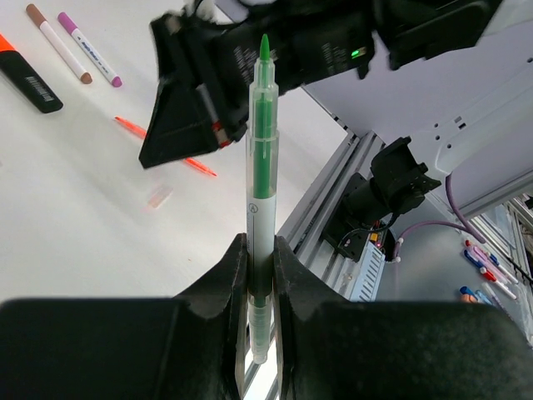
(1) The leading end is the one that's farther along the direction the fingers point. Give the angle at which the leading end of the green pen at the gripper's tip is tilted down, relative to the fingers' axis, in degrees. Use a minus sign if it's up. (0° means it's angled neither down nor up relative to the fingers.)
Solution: -66
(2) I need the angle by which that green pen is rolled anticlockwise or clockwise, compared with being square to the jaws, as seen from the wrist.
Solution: 1° clockwise
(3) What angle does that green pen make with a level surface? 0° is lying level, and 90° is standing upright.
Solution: 50°
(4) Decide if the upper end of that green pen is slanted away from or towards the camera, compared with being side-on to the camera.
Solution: towards
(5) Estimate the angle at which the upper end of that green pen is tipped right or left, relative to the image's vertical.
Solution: 1° right
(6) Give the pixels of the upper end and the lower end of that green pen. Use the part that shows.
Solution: (264,35) and (257,363)
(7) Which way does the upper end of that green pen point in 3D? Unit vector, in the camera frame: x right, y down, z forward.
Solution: x=0.03, y=-0.91, z=-0.42
